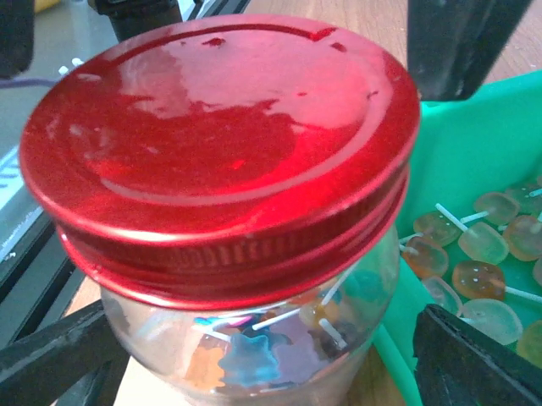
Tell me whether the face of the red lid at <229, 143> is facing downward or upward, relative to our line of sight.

Up

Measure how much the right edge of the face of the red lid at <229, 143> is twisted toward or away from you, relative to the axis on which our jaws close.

3° toward

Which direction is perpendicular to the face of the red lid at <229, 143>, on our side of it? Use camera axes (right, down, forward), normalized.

(-0.07, -0.61, -0.79)

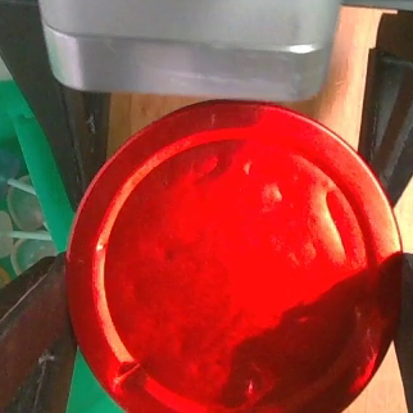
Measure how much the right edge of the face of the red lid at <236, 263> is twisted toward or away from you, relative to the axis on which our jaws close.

0°

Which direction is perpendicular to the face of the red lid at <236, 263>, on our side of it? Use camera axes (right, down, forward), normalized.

(-0.06, 0.12, -0.99)

